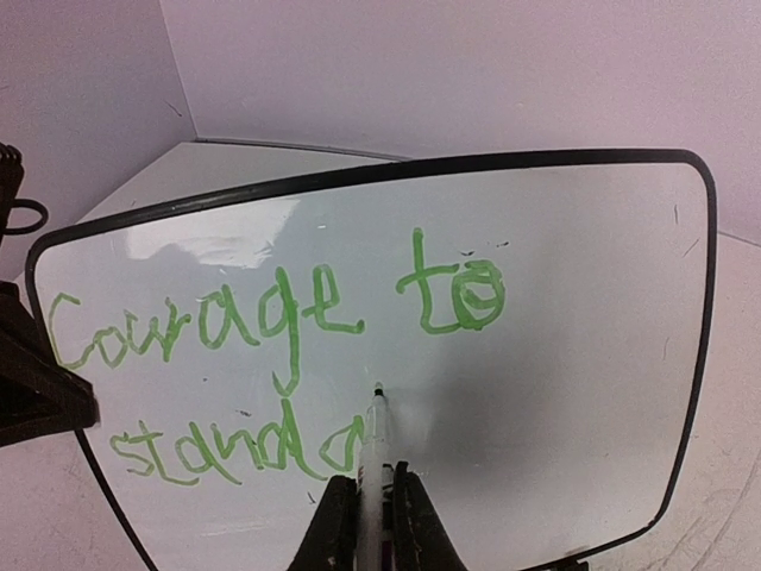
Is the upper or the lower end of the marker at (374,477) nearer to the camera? the lower end
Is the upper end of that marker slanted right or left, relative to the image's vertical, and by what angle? right by 1°
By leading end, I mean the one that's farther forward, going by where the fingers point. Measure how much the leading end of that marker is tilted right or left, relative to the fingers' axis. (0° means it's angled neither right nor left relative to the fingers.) right by 1°
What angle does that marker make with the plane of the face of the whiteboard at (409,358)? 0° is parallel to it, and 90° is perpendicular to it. 84°
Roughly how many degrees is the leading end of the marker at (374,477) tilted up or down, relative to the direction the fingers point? down by 19°
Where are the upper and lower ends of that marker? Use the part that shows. (376,383) and (372,570)
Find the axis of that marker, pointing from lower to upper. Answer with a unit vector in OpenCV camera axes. (0.00, -0.11, 0.99)
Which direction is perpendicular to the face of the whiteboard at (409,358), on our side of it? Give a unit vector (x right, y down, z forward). (0.03, 0.21, -0.98)
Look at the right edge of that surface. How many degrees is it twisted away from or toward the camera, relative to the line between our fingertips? 0°
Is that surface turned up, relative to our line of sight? nope
